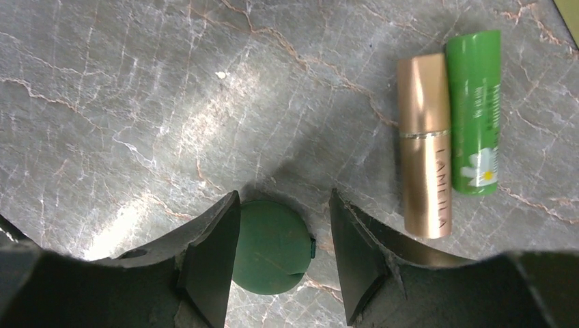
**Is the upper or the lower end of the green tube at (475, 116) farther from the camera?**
Lower.

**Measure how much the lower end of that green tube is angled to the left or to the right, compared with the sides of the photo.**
Left by 1°.

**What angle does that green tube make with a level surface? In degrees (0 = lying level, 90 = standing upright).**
2°.

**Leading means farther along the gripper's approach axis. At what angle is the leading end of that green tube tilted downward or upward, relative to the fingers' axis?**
Up by 55°.

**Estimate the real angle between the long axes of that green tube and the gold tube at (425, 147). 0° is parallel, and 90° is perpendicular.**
5°.

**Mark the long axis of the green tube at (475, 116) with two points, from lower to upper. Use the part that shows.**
(473, 194) and (477, 32)

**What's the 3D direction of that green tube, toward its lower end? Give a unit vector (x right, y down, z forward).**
x=0.14, y=0.96, z=0.26

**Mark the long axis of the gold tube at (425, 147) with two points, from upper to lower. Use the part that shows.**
(419, 56) and (430, 238)

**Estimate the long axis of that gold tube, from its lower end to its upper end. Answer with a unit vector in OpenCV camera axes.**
x=-0.14, y=-0.97, z=-0.18

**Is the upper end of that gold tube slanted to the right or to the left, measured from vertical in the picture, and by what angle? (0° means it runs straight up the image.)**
Left by 3°.

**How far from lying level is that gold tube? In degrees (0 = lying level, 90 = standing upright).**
3°.

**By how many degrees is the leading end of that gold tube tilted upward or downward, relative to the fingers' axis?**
Up by 50°.

